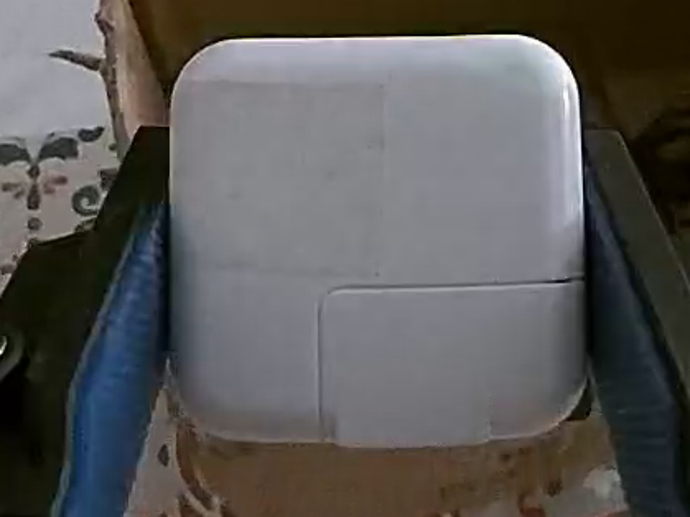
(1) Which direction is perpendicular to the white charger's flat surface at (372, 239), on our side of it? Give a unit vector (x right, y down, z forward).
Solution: x=-0.05, y=0.02, z=-1.00
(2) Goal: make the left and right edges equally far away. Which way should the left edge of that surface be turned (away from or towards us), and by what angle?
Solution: turn it 1° towards us
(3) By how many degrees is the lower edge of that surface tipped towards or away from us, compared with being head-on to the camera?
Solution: 0°
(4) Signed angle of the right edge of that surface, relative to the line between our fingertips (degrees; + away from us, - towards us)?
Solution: -2
